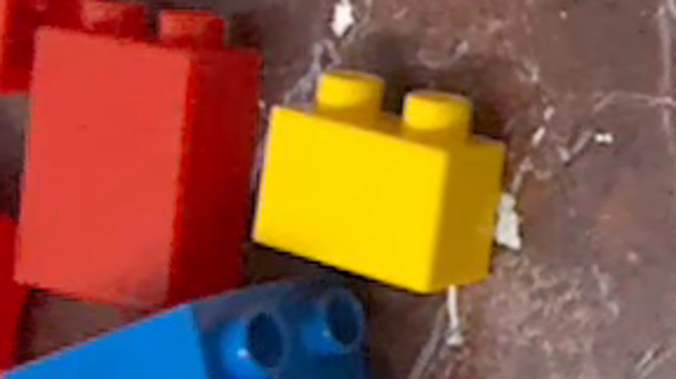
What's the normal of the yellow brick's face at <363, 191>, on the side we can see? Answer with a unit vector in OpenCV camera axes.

x=-0.63, y=0.11, z=-0.77

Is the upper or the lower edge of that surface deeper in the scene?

the lower edge

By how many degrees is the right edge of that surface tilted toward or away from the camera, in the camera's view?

38° toward the camera

